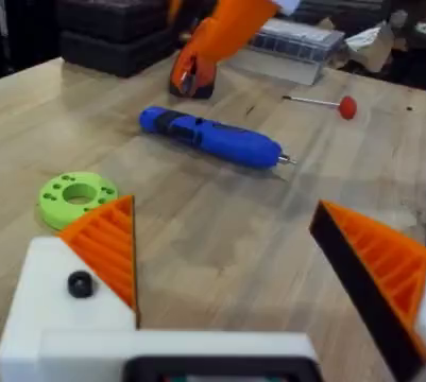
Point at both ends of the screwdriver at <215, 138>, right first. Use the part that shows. <295, 165> and <141, 113>
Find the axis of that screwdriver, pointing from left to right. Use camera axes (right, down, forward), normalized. x=0.90, y=0.37, z=-0.24
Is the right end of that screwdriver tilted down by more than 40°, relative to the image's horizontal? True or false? false
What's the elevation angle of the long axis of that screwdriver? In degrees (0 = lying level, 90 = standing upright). 0°
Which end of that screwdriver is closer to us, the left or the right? right
